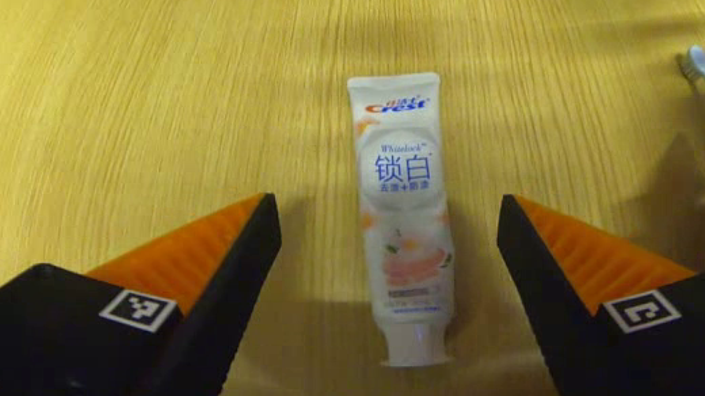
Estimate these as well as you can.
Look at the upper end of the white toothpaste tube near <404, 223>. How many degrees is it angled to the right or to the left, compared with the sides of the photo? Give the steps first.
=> Ends: upper <392, 75>; lower <416, 367>
Result: 5° to the left
